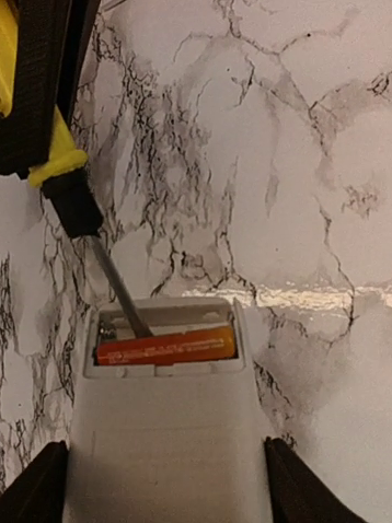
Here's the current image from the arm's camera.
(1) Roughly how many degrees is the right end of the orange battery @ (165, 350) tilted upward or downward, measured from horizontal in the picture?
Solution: 6 degrees up
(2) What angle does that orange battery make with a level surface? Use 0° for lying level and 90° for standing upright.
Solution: 26 degrees
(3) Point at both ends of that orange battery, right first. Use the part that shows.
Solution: (234, 342) and (96, 356)
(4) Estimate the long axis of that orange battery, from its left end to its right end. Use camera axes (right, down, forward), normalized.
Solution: x=0.99, y=-0.12, z=0.03
